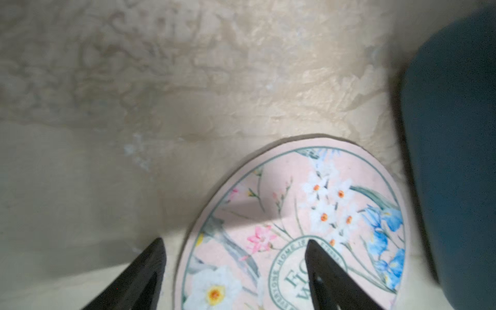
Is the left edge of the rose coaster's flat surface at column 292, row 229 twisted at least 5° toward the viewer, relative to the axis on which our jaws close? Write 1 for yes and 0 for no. 1
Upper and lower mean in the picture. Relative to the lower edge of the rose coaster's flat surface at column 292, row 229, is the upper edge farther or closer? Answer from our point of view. closer
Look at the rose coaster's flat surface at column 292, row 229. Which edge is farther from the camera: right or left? right
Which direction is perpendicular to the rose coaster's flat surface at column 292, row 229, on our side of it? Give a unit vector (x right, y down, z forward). [0.28, 0.11, -0.96]
